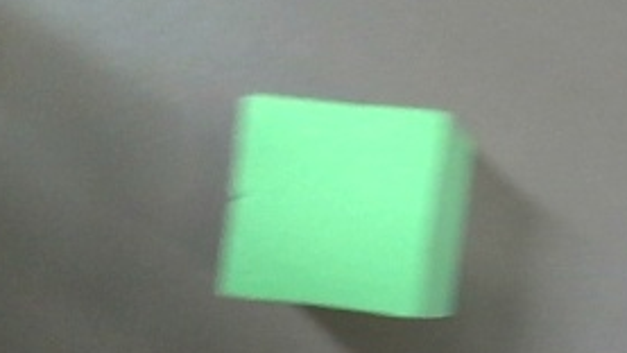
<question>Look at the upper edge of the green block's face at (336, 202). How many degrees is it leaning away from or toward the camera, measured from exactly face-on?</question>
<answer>8° away from the camera</answer>
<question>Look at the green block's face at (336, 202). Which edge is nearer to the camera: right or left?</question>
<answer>The right edge</answer>
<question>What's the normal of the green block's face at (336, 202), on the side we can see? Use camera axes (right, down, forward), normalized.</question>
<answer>x=-0.30, y=-0.16, z=-0.94</answer>
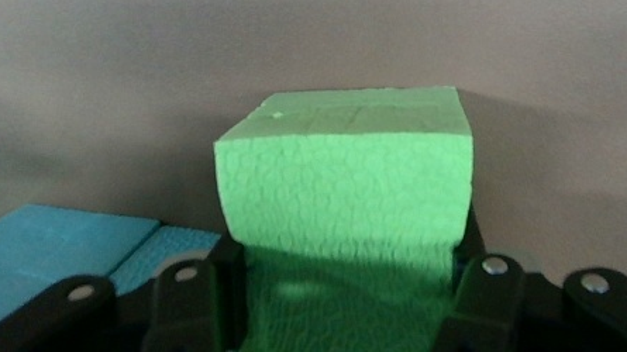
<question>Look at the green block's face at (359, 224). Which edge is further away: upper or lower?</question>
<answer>The lower edge</answer>
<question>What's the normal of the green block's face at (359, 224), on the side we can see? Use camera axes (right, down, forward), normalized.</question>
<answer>x=-0.14, y=0.32, z=-0.94</answer>
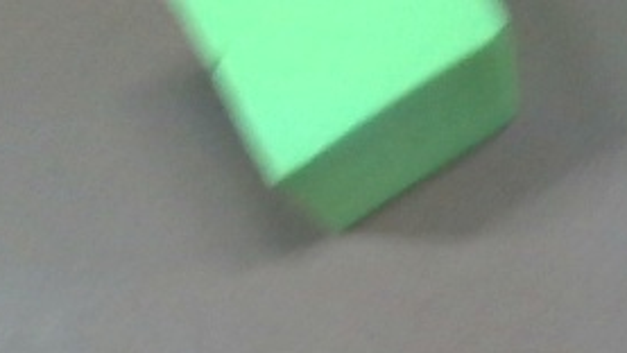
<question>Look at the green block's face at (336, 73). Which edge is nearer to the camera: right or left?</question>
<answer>The right edge</answer>
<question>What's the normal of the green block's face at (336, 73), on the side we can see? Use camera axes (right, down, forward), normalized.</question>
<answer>x=-0.23, y=-0.21, z=-0.95</answer>
